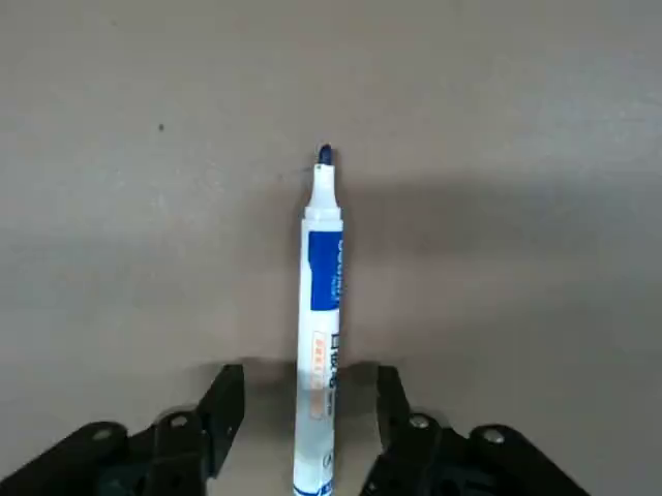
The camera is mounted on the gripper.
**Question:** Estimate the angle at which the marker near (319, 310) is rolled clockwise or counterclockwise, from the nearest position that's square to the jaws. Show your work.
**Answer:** Ends: upper (325, 145); lower (312, 495)
Axis, lower to upper (right, down, forward): (0.04, -1.00, -0.08)
Fingers: (0.02, -0.11, 0.99)
Result: clockwise by 3 degrees

